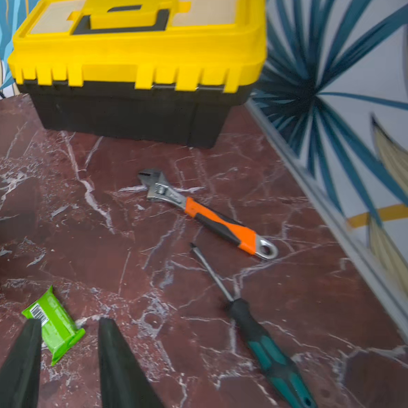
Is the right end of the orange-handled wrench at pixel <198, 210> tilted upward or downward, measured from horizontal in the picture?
Downward
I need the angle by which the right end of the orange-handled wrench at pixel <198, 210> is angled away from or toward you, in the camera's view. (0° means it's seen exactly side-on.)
7° toward me
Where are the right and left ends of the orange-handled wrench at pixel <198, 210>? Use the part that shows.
<275, 257> and <138, 175>
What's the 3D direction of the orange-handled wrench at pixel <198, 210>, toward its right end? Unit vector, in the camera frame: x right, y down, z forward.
(0.85, 0.52, -0.10)
